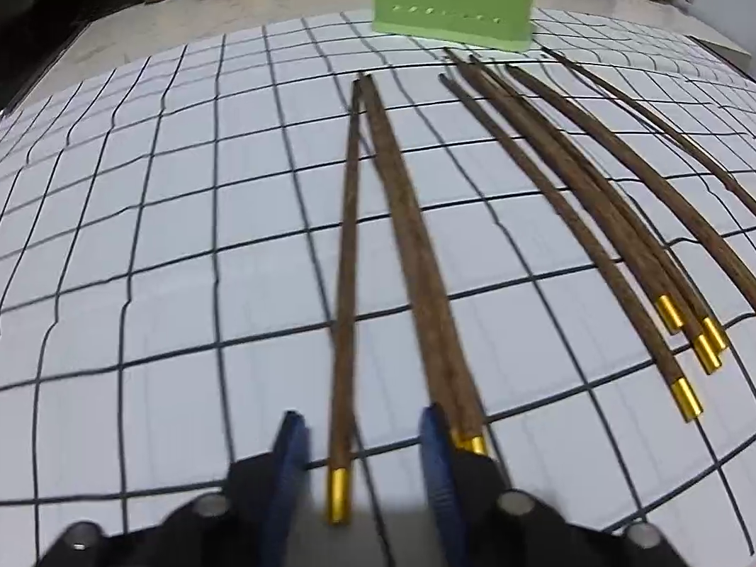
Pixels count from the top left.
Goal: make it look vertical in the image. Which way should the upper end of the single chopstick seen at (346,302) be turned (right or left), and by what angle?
Turn it left by 2°.
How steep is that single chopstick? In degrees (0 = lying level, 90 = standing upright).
0°.
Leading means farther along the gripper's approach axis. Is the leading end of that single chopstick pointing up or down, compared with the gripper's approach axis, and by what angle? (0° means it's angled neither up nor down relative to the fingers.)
Up by 41°.
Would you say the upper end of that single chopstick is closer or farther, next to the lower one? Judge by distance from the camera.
Farther.
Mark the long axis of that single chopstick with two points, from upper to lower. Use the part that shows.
(356,79) and (338,526)
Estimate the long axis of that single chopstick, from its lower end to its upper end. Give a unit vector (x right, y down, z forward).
[-0.01, -0.78, 0.63]
